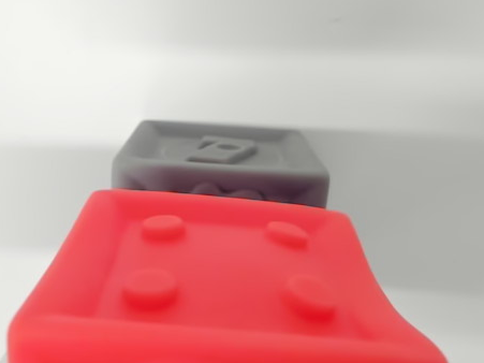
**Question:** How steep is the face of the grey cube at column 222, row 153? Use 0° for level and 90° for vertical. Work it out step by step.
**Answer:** Normal (right, down, forward): x=0.12, y=-0.95, z=-0.29
Up: x=0.03, y=0.28, z=-0.96
Result: 89 degrees

